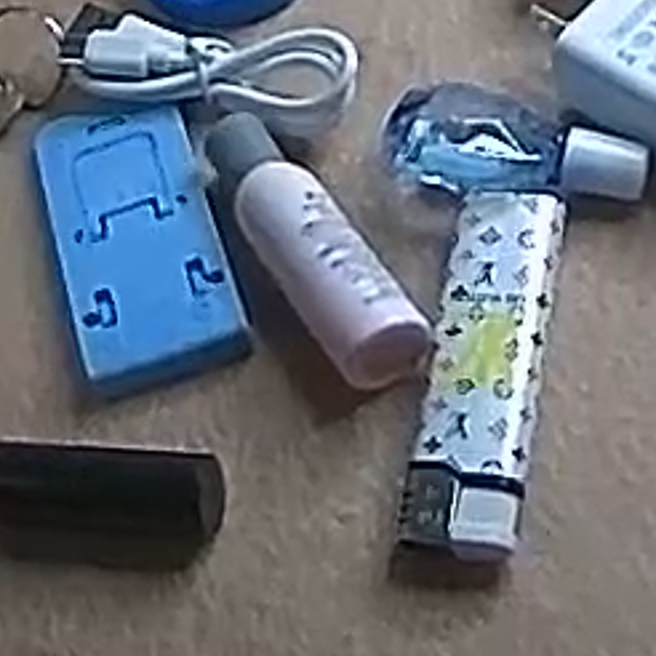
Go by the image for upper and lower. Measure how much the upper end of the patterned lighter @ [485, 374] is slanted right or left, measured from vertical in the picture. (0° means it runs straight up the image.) right by 9°
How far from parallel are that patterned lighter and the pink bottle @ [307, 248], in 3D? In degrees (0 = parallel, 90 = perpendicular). 43°
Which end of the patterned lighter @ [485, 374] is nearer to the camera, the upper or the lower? lower
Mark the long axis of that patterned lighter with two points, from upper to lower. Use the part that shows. [515, 190] and [455, 558]
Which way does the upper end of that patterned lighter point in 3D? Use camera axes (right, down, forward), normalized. x=0.21, y=-0.87, z=0.45
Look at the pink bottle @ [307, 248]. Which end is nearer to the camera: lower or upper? lower
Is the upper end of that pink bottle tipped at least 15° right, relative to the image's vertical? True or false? false
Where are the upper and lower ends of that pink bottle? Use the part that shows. [209, 117] and [408, 377]
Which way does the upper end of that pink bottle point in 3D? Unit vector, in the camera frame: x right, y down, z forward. x=-0.48, y=-0.65, z=0.59
